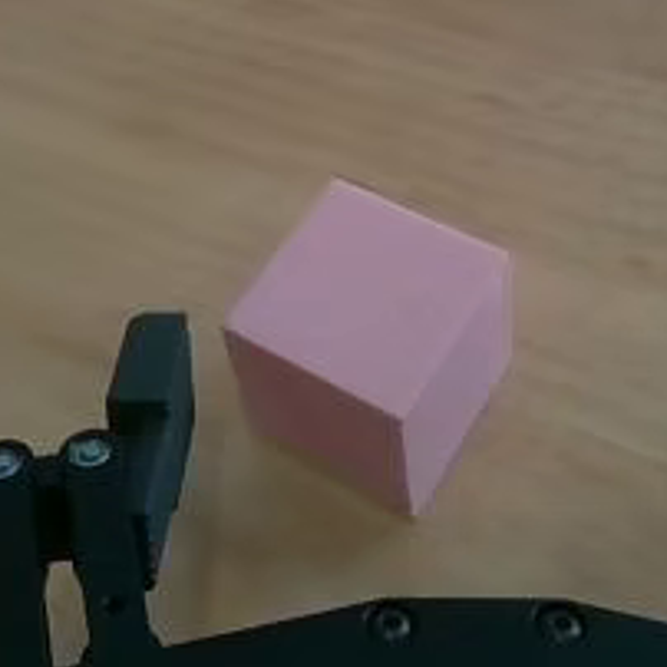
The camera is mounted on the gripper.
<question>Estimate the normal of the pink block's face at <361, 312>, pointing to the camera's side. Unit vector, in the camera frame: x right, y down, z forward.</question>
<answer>[-0.09, -0.52, -0.85]</answer>
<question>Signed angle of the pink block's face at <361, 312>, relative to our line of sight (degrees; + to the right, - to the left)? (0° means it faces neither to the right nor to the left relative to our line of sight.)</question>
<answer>-5</answer>
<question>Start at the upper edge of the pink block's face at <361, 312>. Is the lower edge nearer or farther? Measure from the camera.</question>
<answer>Nearer.</answer>
